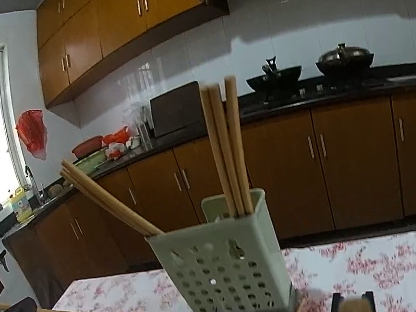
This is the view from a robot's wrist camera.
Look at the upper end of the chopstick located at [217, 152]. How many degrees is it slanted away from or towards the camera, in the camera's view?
Towards by 38°.
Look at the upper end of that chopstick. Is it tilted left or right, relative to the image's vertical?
Left.
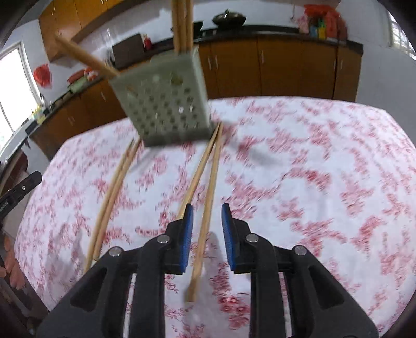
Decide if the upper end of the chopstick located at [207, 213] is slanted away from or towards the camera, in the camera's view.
Away.
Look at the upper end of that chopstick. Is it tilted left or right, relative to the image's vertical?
Right.
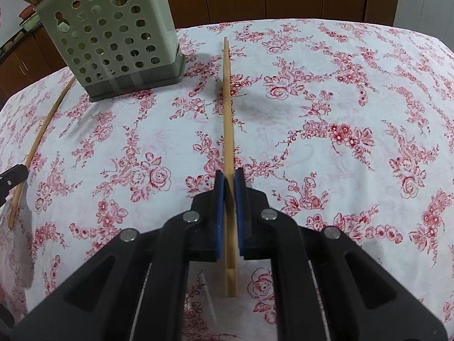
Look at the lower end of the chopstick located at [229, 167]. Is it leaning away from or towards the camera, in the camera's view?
Towards.
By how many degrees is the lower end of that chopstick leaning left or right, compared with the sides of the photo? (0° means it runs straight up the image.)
Right by 2°.
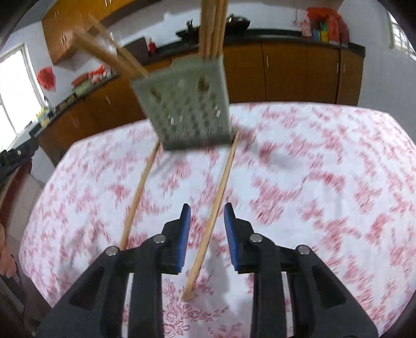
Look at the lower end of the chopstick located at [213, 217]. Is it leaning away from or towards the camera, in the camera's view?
Towards.
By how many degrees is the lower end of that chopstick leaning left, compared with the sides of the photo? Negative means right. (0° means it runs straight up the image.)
17
